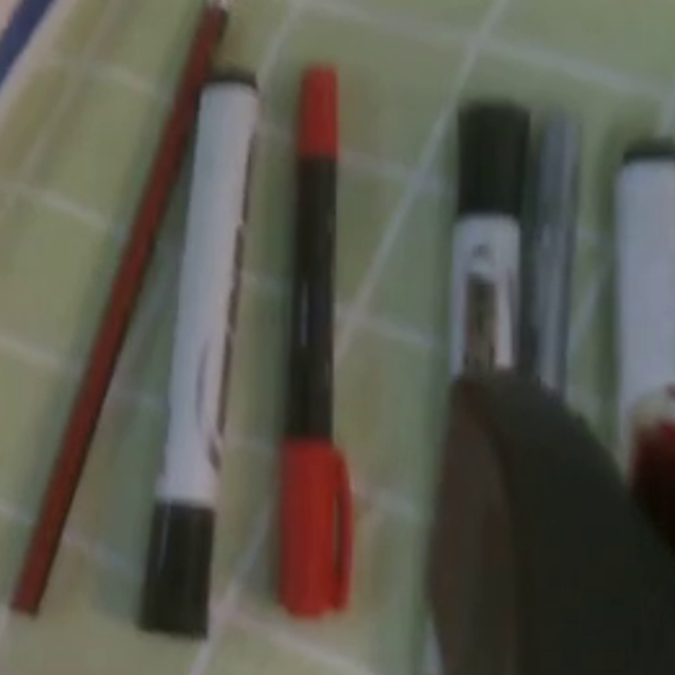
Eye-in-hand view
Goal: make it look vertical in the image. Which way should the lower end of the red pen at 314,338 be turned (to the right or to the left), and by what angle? 0°.
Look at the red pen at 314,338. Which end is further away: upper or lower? Upper.
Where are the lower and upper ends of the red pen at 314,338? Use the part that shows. 314,617 and 316,68
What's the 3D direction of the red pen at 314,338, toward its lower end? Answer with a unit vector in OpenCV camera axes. [-0.01, 0.97, -0.26]
